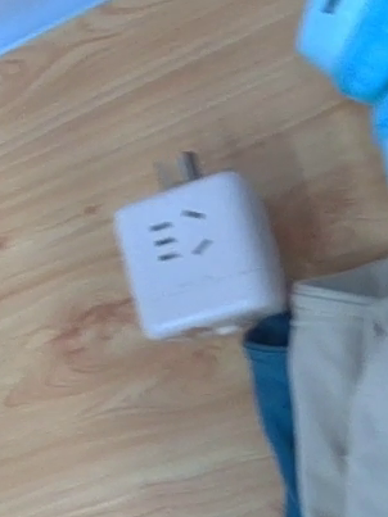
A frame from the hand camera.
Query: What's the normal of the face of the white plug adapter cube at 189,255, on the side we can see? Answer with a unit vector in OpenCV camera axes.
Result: [-0.25, -0.20, -0.95]
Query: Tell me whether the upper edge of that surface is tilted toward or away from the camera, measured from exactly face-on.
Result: away from the camera
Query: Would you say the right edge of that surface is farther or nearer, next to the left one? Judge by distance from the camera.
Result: nearer
